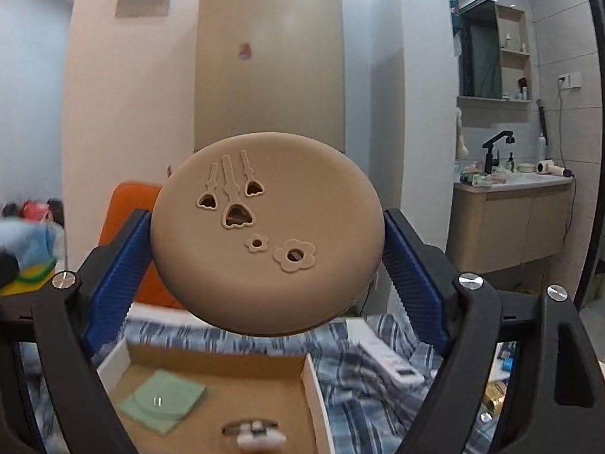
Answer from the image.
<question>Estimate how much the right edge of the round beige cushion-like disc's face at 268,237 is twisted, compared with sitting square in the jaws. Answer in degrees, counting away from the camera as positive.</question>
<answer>-3</answer>
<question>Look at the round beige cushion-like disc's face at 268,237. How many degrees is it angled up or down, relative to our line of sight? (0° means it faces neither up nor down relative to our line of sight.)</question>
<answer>31 degrees up.</answer>
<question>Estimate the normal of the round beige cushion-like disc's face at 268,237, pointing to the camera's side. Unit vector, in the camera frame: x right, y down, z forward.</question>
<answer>x=0.03, y=-0.54, z=-0.84</answer>
